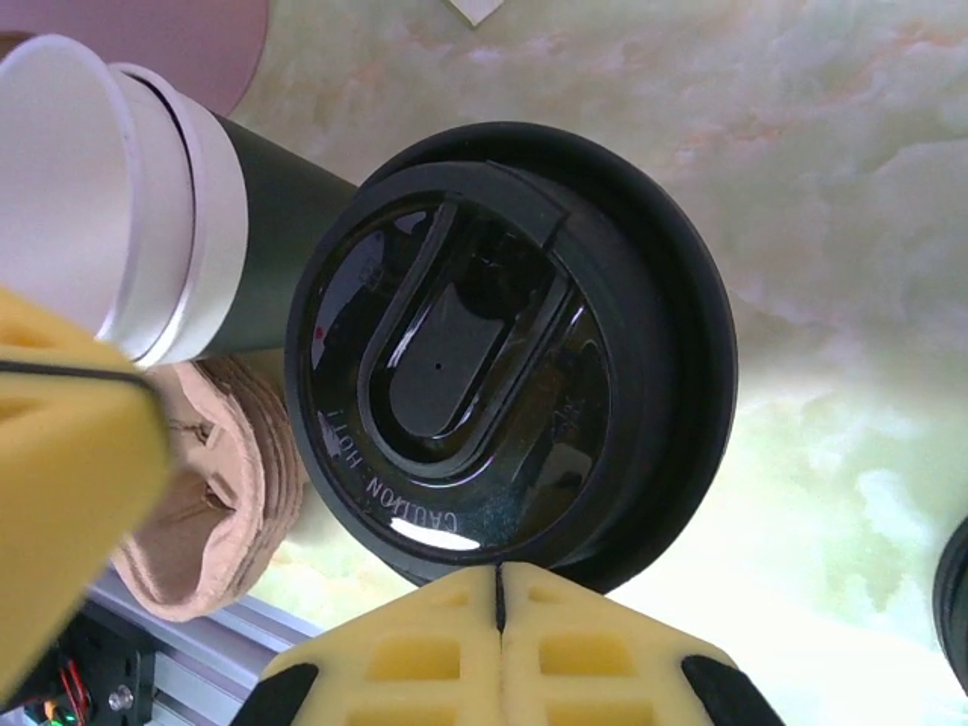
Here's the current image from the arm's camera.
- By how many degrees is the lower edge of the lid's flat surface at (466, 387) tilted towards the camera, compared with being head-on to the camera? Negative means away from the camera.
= -3
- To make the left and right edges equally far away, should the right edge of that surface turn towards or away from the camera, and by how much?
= Turn it 32° away from the camera
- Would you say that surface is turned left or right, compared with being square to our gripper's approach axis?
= Left
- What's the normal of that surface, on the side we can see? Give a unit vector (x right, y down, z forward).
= (-0.50, 0.01, -0.87)
